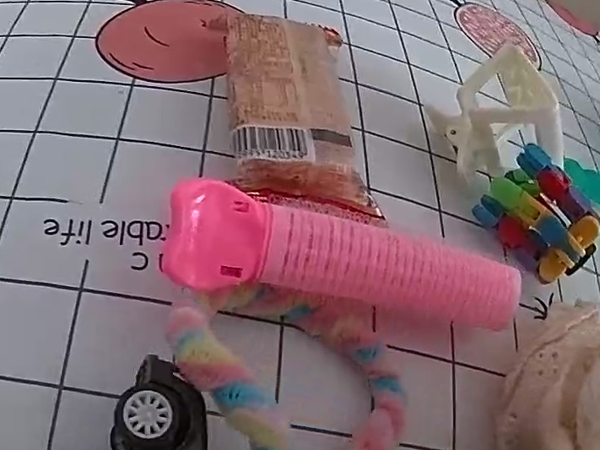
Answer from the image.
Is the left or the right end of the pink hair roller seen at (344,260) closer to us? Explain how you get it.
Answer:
Ends: right (517,304); left (166,229)
Axis, left to right (right, down, forward): [0.93, 0.17, 0.32]
Result: Left
